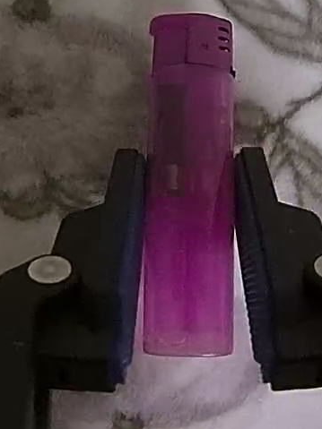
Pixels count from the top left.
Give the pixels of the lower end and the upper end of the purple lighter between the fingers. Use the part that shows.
(188, 357) and (193, 12)
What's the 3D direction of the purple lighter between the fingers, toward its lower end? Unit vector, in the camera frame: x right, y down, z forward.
(-0.03, 0.99, -0.11)
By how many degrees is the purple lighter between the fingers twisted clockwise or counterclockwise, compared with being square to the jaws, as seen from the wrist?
1° clockwise
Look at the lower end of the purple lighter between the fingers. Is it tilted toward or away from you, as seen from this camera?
toward me
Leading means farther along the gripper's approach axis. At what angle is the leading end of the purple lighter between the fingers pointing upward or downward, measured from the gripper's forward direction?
49° upward
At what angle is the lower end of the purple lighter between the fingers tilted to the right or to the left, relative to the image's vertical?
1° to the left
